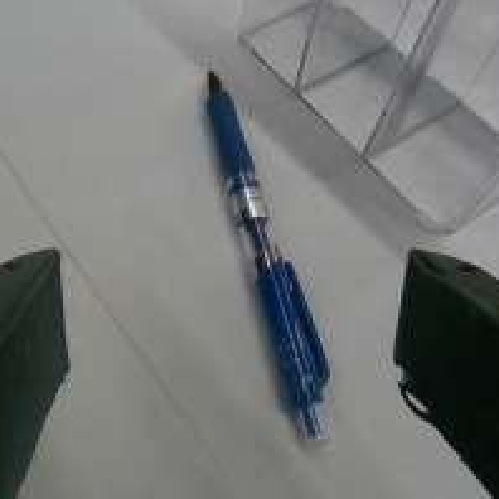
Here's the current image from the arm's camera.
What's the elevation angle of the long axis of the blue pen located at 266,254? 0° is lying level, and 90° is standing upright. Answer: 1°
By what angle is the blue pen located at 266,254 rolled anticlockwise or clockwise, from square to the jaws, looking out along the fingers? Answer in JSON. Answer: {"direction": "anticlockwise", "degrees": 18}
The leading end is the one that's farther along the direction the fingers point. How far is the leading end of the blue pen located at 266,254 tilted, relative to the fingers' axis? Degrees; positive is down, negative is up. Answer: -45
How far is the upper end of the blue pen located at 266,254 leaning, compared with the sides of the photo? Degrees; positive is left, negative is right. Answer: 18
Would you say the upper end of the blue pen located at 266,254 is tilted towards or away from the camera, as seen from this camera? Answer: away
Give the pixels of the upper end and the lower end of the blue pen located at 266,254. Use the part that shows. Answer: 207,75 and 325,437
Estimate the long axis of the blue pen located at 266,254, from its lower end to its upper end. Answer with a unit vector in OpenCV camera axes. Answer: x=-0.27, y=-0.86, z=0.43
